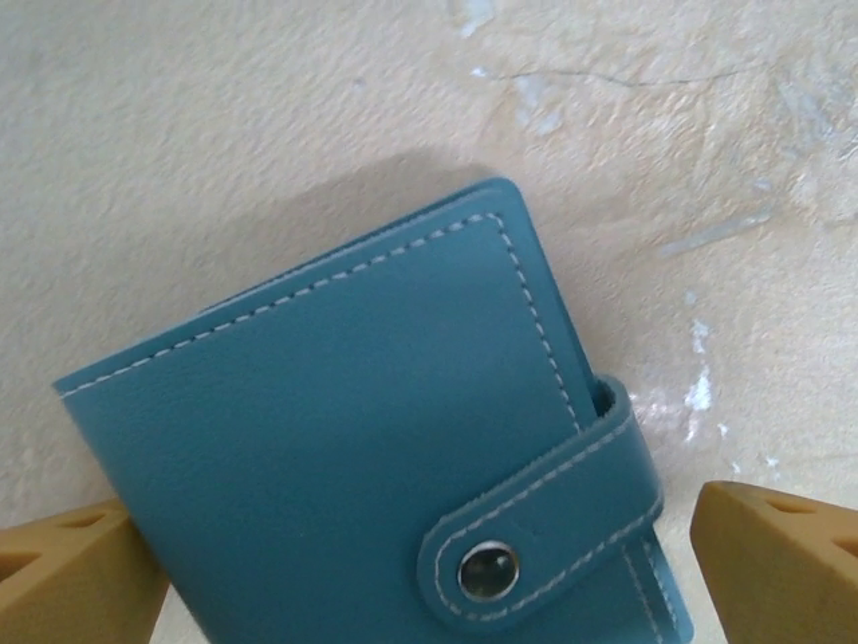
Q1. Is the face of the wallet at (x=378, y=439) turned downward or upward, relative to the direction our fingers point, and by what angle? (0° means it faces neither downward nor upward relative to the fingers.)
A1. Upward by 22°

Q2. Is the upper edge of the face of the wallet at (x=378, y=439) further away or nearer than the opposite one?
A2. Nearer

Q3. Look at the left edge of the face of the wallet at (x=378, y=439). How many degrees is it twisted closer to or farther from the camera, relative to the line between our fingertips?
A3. Closer to the camera by 7°

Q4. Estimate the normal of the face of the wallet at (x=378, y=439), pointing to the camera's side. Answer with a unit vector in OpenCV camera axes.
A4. x=0.13, y=0.08, z=-0.99

